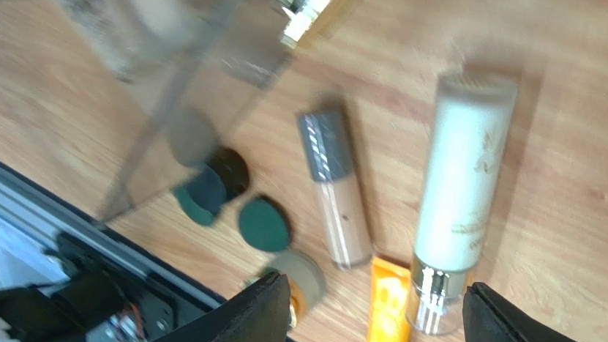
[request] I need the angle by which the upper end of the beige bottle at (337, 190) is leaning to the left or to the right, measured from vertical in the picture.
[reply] 13° left.
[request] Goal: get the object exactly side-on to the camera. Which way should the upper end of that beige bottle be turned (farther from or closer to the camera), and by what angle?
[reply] Turn it 18° farther from the camera.
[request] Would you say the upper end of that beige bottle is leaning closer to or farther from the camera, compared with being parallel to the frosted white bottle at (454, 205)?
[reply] Farther.
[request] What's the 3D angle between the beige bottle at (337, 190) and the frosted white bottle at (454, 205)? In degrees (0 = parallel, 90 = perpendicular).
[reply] 17°.
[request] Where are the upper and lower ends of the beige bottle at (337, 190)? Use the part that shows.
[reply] (319, 110) and (355, 267)
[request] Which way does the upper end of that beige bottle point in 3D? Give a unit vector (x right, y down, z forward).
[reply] [-0.23, -0.94, -0.24]
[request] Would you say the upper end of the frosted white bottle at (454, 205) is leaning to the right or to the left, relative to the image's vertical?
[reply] Right.
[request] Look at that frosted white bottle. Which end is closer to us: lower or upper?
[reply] Upper.
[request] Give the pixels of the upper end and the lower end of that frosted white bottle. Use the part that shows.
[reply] (479, 71) and (430, 334)
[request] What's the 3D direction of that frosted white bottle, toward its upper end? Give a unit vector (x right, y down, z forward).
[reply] [0.01, -0.91, -0.41]
